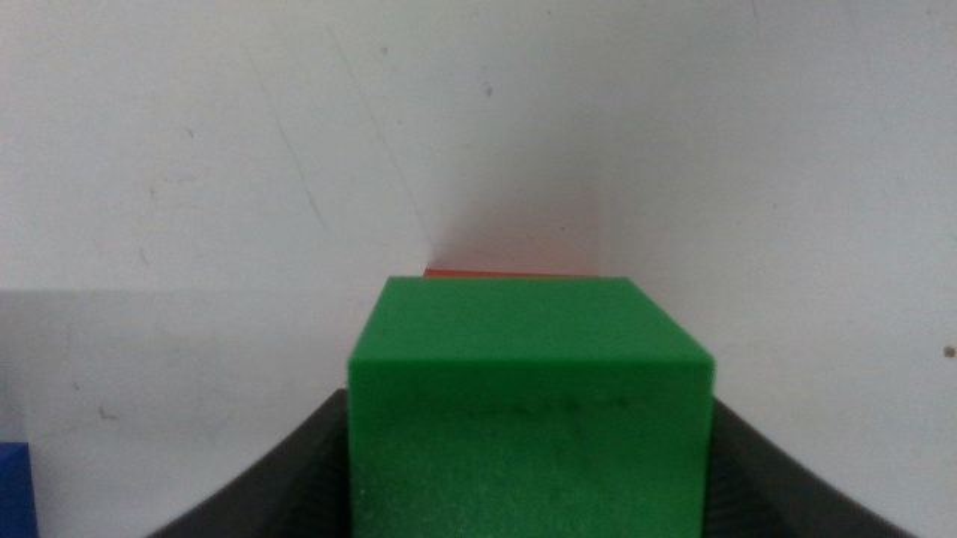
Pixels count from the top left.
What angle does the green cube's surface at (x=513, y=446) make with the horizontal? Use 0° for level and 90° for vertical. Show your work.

Normal (right, down, forward): (0.04, 0.14, -0.99)
Up: (0.00, 0.22, -0.98)
Result: 5°

